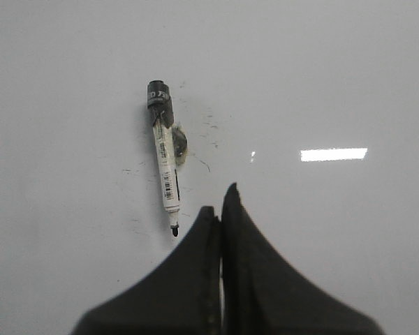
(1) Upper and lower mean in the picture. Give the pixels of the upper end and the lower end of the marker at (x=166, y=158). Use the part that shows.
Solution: (x=157, y=80) and (x=175, y=236)
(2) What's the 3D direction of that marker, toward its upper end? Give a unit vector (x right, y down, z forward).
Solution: x=-0.12, y=-0.99, z=0.03
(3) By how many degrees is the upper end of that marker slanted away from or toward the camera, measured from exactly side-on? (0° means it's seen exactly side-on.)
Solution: away by 4°
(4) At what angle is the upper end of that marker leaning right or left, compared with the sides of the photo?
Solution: left by 6°
